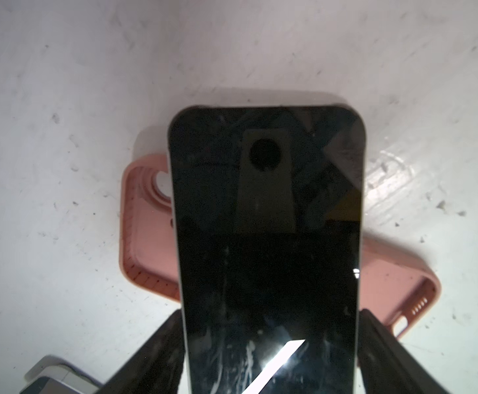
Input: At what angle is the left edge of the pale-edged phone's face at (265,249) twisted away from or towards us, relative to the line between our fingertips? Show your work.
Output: Normal (right, down, forward): [-0.16, 0.19, -0.97]
Line between the fingertips: [0.99, 0.00, -0.14]
Result: Away by 1 degree.
